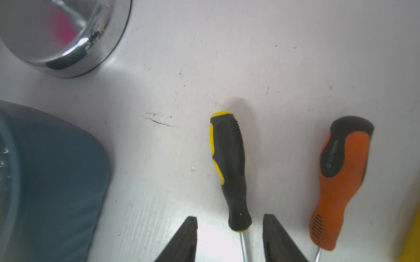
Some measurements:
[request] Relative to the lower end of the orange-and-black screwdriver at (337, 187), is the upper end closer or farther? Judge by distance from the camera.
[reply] closer
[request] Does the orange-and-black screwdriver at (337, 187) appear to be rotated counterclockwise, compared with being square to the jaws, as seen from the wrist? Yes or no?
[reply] no
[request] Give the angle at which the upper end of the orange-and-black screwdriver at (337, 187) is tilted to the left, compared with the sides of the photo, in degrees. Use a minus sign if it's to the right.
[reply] -16
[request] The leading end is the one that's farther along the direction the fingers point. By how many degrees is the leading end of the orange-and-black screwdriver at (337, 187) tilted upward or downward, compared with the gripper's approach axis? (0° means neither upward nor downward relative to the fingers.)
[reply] up by 72°
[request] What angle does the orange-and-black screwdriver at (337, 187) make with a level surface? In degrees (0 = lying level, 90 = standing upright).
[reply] 10°
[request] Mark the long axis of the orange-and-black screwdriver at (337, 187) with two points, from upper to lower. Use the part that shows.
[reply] (357, 116) and (315, 261)
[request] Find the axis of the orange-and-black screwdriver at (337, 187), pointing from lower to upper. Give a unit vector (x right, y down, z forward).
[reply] (0.16, -0.98, -0.12)
